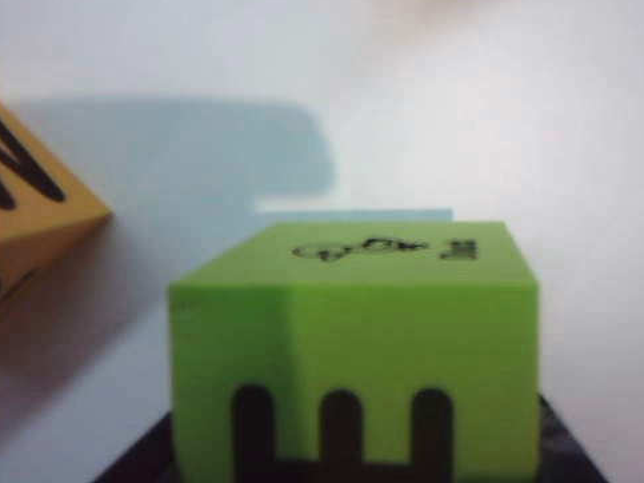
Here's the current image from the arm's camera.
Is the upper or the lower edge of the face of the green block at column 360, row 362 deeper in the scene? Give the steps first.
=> Normal (right, down, forward): [-0.20, 0.18, -0.96]
Result: Lower.
